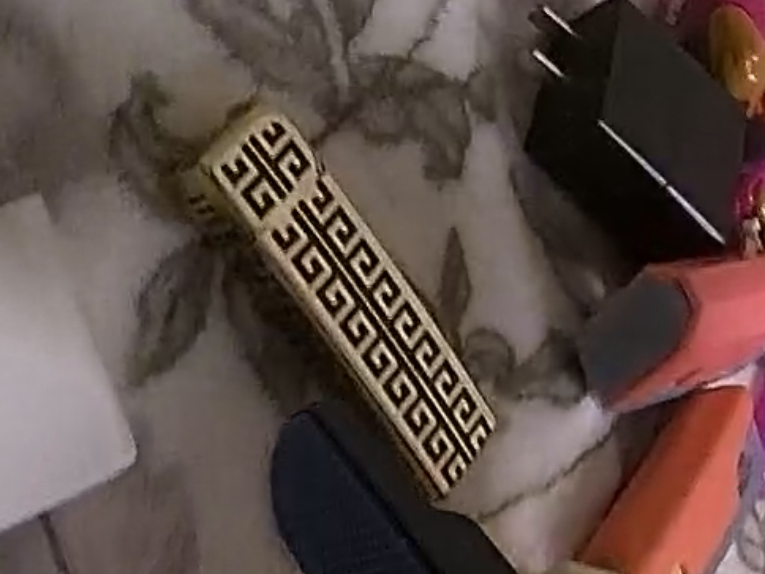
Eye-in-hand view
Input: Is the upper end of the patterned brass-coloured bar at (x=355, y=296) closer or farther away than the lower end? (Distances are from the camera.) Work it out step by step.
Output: Ends: upper (x=224, y=125); lower (x=476, y=471)
Axis, lower to upper (right, down, forward): (-0.57, -0.74, -0.36)
Result: closer
